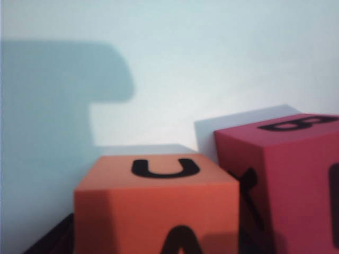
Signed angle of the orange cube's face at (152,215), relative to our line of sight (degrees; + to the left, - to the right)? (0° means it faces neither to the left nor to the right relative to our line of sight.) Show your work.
Normal (right, down, forward): x=0.11, y=0.04, z=-0.99
Result: -3

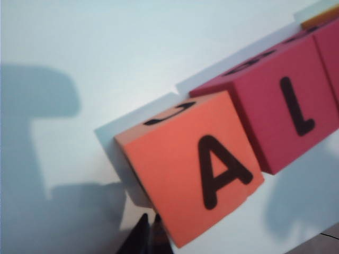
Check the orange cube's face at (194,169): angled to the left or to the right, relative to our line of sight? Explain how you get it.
Normal (right, down, forward): x=0.29, y=0.03, z=-0.96
Result: to the right

